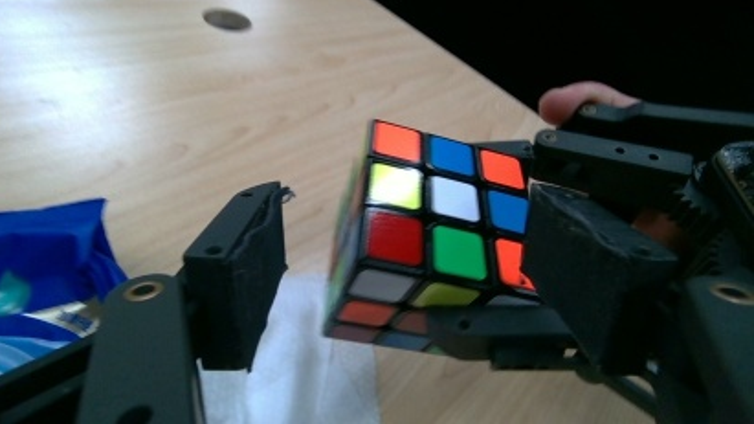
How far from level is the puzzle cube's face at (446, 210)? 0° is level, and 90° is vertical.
5 degrees.
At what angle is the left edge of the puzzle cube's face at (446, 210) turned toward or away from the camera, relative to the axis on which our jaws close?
15 degrees toward the camera.
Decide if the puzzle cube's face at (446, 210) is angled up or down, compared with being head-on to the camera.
Up.
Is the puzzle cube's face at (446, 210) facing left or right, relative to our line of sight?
Right.
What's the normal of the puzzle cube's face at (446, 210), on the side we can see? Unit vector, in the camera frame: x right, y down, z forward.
x=0.28, y=-0.59, z=-0.76
